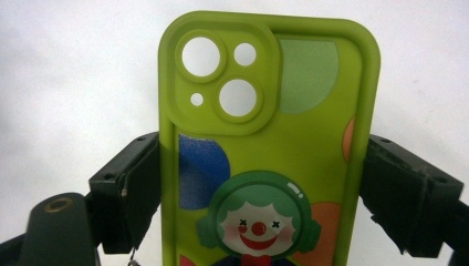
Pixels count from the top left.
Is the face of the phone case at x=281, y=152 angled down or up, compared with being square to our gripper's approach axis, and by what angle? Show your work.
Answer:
Normal (right, down, forward): x=0.01, y=0.17, z=-0.99
Fingers: x=-0.01, y=-0.30, z=0.95
Result: 8 degrees up
